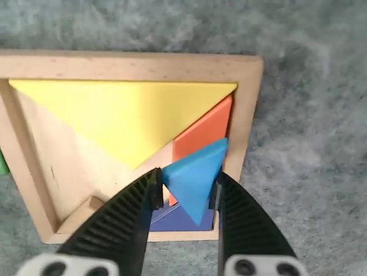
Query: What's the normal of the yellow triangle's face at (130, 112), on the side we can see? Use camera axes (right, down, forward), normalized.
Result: [0.04, 0.54, -0.84]
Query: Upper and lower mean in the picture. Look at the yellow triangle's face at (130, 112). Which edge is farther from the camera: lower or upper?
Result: The lower edge
